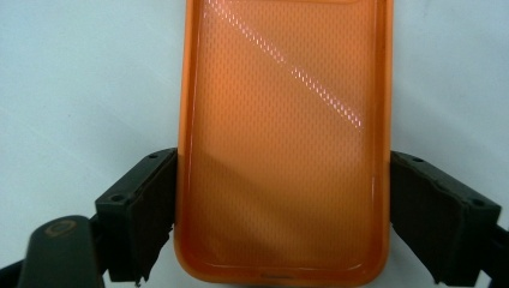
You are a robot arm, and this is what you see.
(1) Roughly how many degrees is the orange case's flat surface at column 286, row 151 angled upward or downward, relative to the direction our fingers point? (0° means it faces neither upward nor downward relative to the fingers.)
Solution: 20 degrees upward
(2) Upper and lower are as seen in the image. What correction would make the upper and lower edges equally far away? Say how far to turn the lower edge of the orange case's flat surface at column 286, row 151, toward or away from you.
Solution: 0 degrees
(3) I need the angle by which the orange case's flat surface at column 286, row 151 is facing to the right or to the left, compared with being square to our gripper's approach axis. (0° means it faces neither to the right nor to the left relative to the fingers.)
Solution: 2 degrees to the left
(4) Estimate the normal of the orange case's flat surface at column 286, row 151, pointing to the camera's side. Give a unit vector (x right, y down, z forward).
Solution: (-0.03, -0.03, -1.00)
